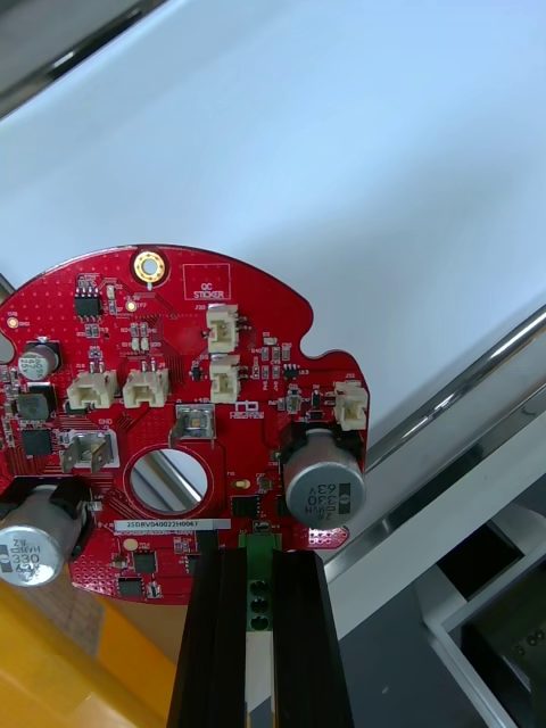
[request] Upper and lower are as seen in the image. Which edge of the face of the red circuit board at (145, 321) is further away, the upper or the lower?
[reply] Lower.
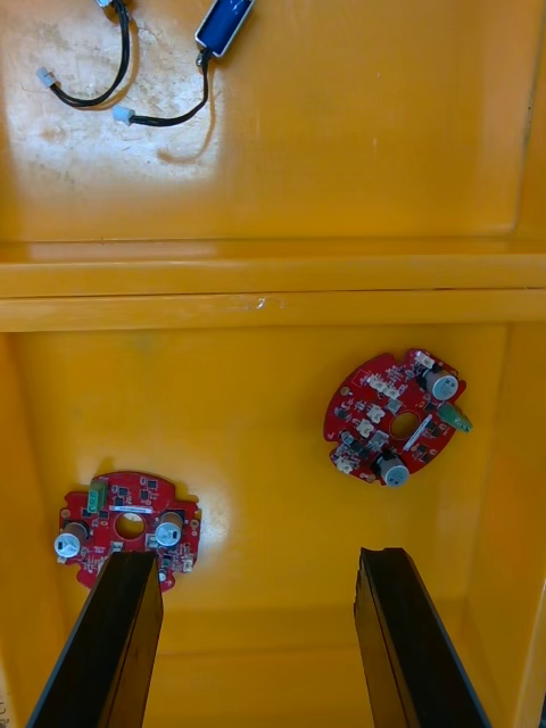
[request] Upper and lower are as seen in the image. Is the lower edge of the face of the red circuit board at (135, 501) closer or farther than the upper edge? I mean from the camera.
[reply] Farther.
